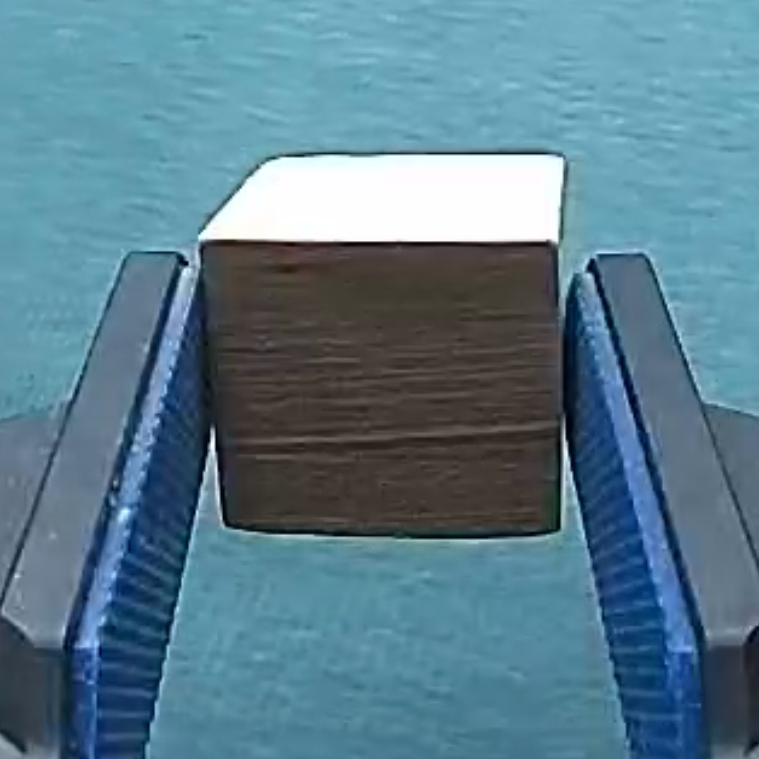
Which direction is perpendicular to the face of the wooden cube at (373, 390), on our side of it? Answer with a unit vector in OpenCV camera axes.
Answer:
(-0.14, 0.41, -0.90)
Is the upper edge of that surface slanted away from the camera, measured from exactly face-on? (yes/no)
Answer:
No.
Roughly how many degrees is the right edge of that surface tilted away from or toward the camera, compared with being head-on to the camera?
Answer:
Toward the camera by 9°.
